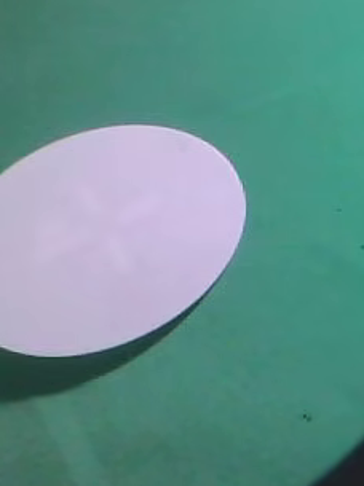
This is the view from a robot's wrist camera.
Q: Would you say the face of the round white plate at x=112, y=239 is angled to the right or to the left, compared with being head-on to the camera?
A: To the left.
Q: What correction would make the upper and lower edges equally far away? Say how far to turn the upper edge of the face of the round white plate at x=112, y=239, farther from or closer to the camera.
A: Turn it closer to the camera by 36 deg.
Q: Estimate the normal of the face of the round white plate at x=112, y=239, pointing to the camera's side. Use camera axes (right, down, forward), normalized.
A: [-0.30, -0.54, -0.79]
